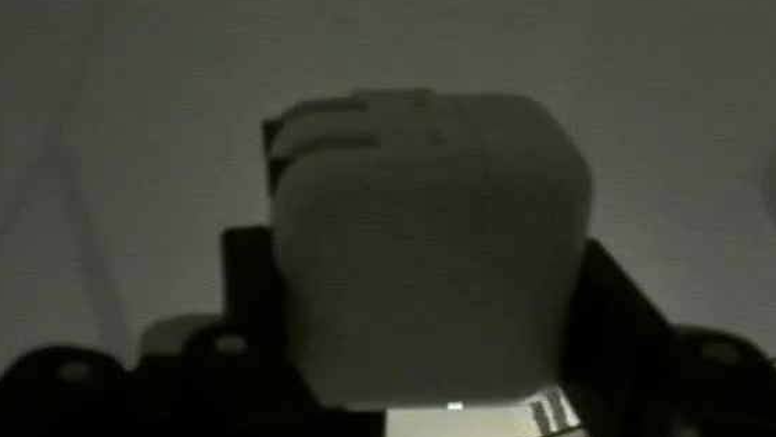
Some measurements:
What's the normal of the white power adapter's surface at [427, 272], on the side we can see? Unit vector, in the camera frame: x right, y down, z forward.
x=0.16, y=0.47, z=-0.87
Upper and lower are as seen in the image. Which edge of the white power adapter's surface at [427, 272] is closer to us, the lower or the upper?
the upper edge
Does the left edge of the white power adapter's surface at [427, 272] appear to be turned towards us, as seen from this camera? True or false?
true
